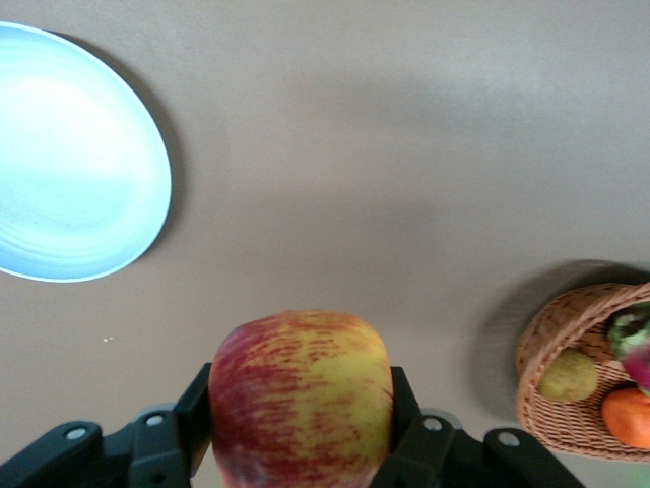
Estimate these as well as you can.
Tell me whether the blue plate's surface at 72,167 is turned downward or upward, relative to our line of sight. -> Downward
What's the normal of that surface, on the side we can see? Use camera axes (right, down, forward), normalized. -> (0.10, 0.40, -0.91)
